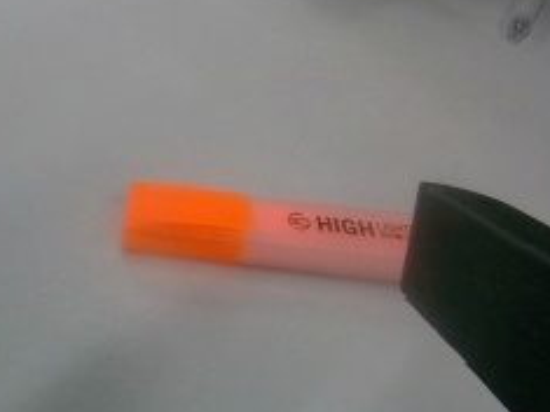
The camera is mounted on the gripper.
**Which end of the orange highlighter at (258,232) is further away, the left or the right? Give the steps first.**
Ends: left (126,217); right (408,250)
Axis, right to left (right, down, forward): x=-0.95, y=-0.11, z=-0.29
Result: Right.

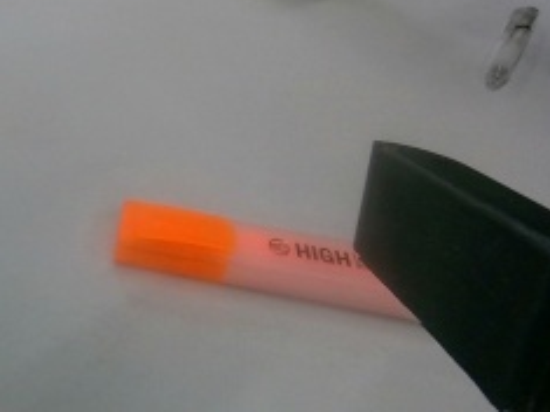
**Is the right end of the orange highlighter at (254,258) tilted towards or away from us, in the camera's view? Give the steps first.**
Ends: right (418,294); left (118,228)
Axis, left to right (right, down, forward): x=0.94, y=0.19, z=0.30
Result: Away.

